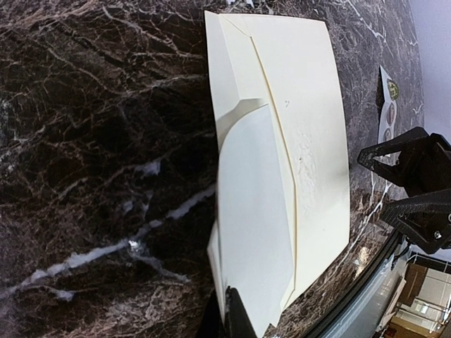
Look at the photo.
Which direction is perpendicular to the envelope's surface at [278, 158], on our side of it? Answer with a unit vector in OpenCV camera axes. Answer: (0.61, 0.11, -0.79)
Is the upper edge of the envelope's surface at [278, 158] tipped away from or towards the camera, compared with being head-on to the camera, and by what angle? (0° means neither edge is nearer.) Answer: Towards by 7°
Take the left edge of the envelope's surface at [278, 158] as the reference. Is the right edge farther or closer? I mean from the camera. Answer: Farther
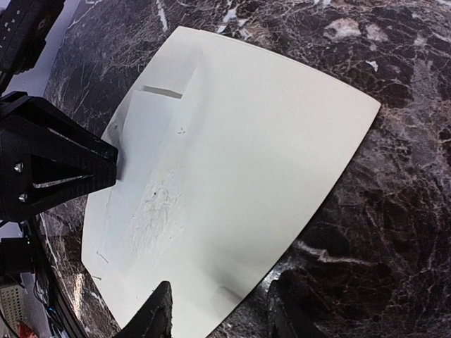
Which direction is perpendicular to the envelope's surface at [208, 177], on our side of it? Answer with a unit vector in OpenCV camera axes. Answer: (-0.54, -0.09, -0.84)
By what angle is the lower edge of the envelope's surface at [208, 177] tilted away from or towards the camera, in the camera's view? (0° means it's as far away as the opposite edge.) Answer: Towards by 4°
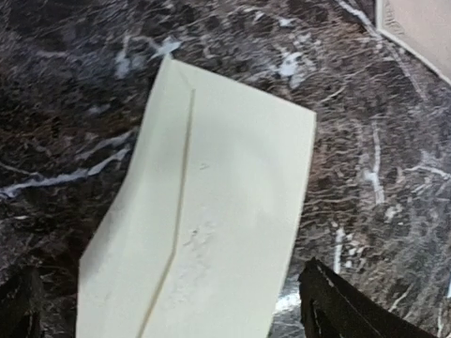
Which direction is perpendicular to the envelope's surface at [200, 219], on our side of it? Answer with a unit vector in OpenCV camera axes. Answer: (0.43, 0.00, -0.90)
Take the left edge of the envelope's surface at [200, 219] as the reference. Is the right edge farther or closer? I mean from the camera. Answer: Farther
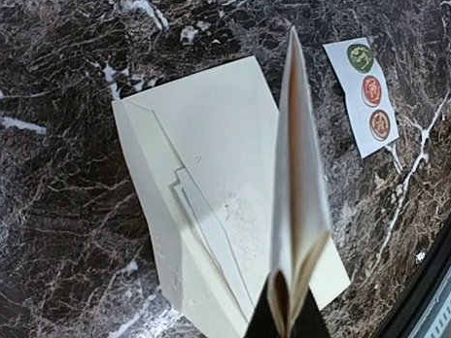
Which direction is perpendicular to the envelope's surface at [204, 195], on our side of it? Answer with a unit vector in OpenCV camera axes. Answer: (0.39, -0.05, -0.92)
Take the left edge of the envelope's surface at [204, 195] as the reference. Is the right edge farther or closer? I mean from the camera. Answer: Farther
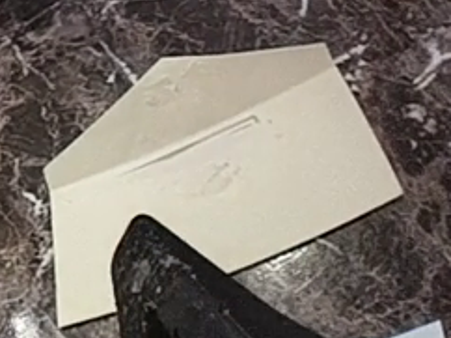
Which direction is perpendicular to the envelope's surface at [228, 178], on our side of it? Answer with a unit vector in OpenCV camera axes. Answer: (-0.22, -0.52, -0.83)
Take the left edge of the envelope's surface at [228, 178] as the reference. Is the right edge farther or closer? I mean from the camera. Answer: Closer
